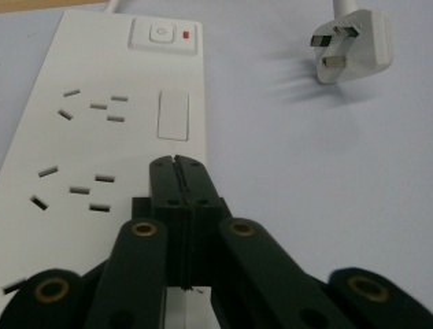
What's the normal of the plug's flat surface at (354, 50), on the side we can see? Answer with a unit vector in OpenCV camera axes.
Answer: x=-0.74, y=0.19, z=-0.65
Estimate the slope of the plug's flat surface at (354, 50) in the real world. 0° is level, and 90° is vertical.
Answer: 75°
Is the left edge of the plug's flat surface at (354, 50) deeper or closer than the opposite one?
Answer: deeper
